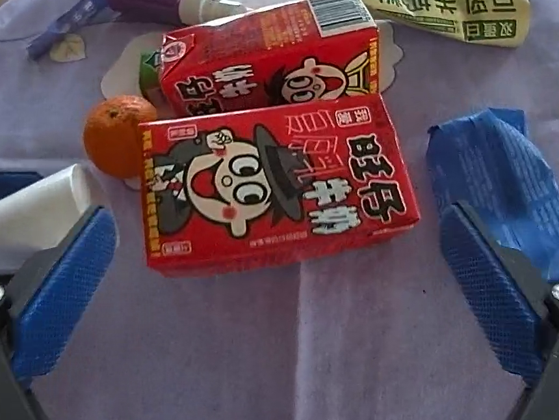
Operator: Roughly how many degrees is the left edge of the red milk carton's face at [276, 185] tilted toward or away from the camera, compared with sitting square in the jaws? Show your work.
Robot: Normal (right, down, forward): x=0.06, y=-0.23, z=-0.97
Line between the fingertips: x=1.00, y=0.00, z=0.02
Result: 2 degrees toward.
